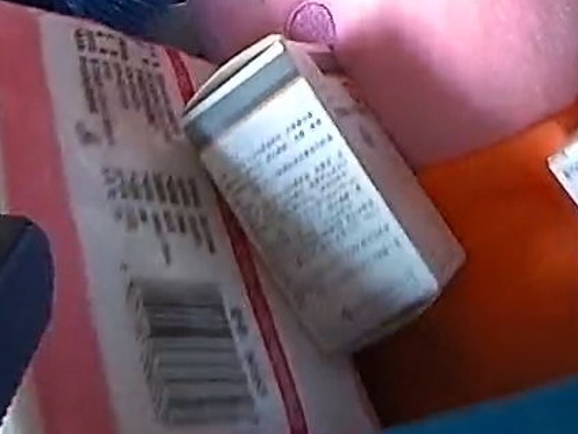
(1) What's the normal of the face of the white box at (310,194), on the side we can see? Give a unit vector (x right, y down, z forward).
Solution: (-0.38, 0.13, -0.92)
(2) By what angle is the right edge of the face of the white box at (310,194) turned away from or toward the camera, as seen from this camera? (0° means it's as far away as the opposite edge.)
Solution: Toward the camera by 21°
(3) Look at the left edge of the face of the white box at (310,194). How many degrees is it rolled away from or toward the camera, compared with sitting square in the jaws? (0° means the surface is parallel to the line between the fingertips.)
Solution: Away from the camera by 21°
